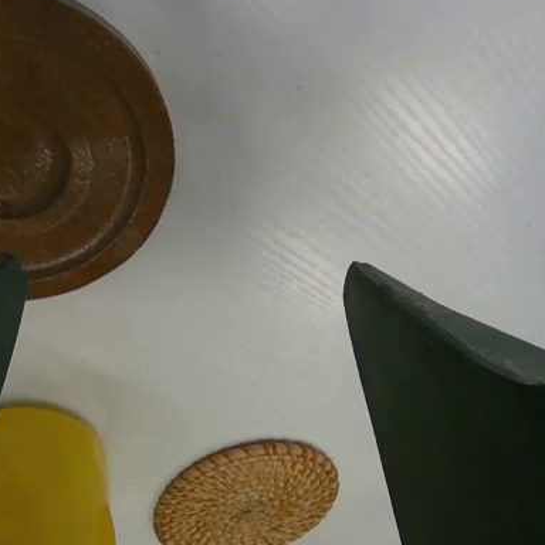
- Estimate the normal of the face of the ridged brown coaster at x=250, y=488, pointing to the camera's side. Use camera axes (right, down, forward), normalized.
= (0.30, 0.59, -0.75)
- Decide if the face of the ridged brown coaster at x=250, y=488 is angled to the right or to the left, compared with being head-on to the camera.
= Right.
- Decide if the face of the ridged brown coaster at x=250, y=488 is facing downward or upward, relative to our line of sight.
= Down.
